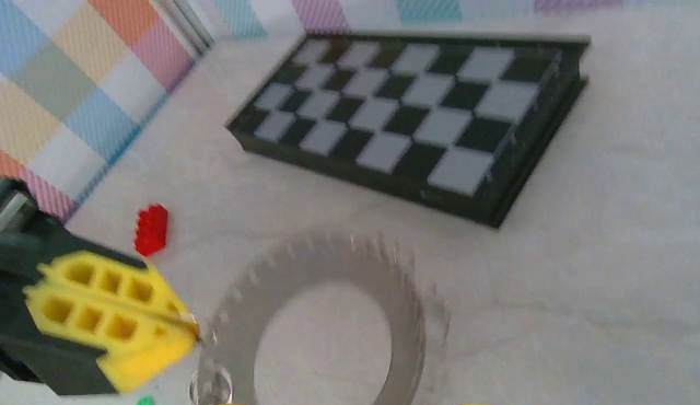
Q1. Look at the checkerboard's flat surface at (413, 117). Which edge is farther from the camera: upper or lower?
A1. The upper edge.

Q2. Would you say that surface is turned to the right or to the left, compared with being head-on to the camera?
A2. To the left.

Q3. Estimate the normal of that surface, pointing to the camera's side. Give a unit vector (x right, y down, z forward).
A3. [-0.39, -0.60, -0.70]

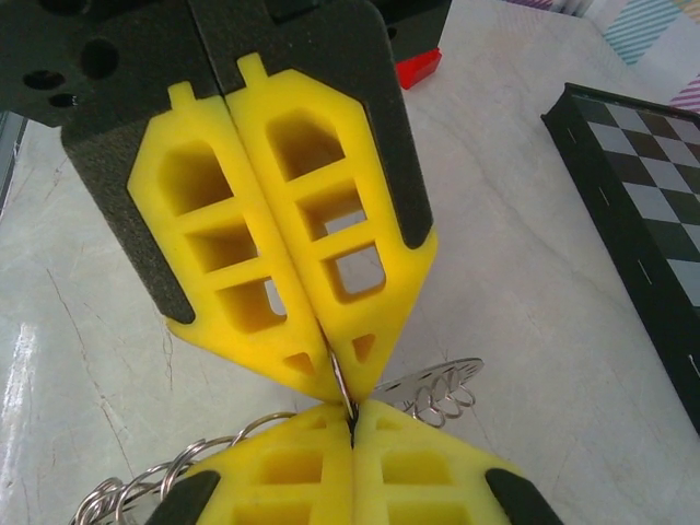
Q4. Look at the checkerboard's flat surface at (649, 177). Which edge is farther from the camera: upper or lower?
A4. The upper edge.

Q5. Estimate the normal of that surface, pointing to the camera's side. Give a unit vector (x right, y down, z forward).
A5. [0.26, -0.55, -0.79]

